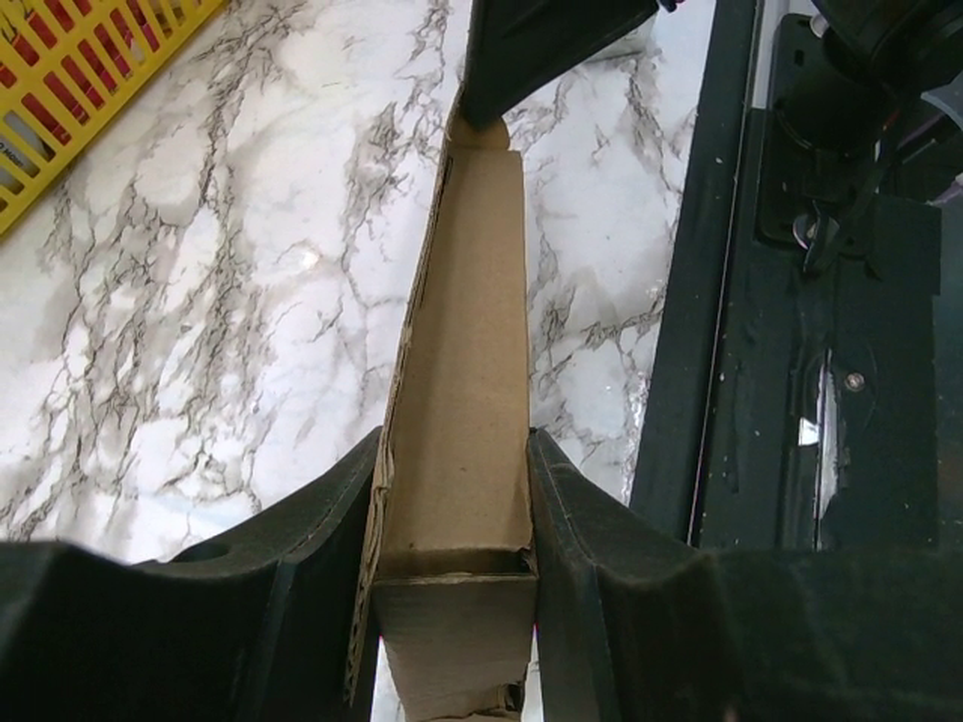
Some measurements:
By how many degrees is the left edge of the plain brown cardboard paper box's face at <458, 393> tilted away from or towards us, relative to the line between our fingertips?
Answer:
towards by 5°
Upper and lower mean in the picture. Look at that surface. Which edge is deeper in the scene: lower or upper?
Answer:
upper
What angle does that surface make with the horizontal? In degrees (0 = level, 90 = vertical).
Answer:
26°
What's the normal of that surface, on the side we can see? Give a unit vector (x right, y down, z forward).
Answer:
x=0.08, y=-0.72, z=-0.69
